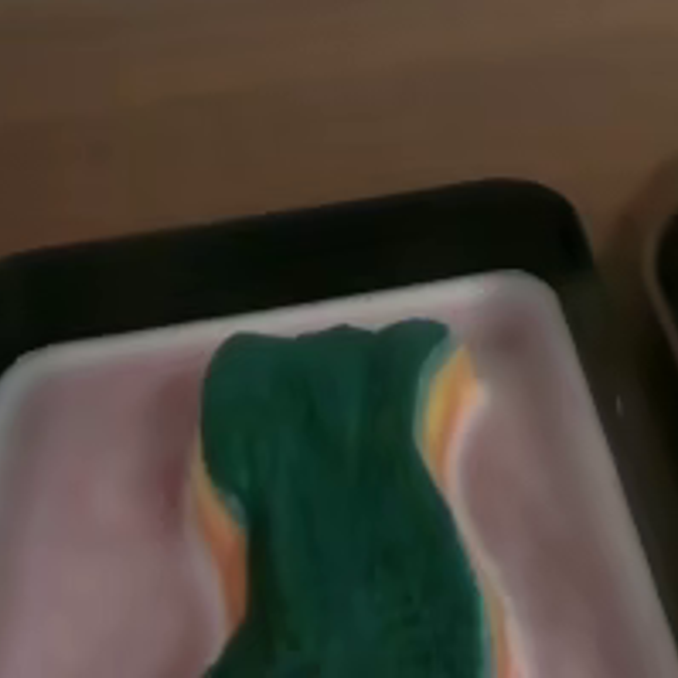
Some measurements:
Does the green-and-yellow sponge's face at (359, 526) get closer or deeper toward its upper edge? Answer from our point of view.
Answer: deeper
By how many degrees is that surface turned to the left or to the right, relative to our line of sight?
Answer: left by 8°
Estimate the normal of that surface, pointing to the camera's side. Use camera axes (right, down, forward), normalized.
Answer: (-0.11, -0.74, -0.67)
